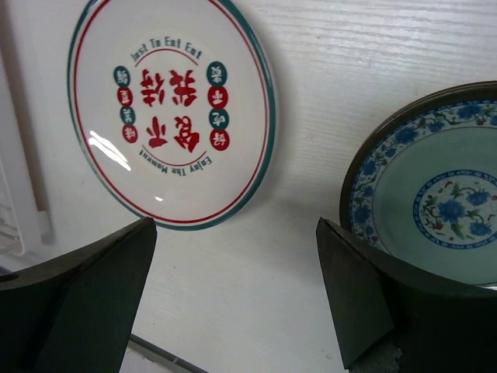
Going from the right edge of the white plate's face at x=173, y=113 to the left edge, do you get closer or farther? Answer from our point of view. farther
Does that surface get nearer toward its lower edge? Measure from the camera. no
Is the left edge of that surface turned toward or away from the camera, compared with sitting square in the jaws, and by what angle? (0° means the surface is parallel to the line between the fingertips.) away from the camera by 23°
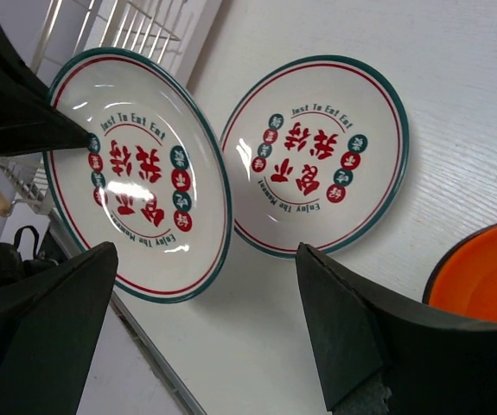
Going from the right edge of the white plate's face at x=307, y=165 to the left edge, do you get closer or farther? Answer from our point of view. farther
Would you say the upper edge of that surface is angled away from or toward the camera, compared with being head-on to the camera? away from the camera
